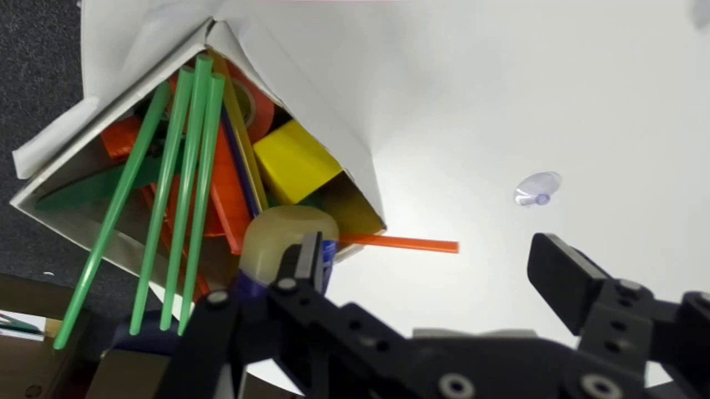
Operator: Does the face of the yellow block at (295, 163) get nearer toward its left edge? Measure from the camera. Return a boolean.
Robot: True
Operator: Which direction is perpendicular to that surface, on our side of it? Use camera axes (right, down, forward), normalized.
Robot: [0.31, 0.03, -0.95]
